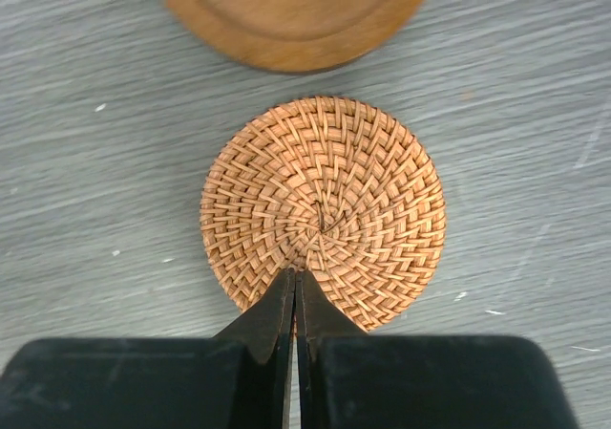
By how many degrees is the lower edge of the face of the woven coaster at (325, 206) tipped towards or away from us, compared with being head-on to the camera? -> Away from us by 8 deg
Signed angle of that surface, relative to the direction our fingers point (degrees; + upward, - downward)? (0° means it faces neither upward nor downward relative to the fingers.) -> 38
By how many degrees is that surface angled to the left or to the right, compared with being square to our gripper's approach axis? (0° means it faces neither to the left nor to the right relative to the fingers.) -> To the left by 5 deg
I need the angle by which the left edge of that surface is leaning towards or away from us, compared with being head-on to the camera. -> 0 deg
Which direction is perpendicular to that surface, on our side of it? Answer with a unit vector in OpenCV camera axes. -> x=-0.06, y=0.16, z=-0.99
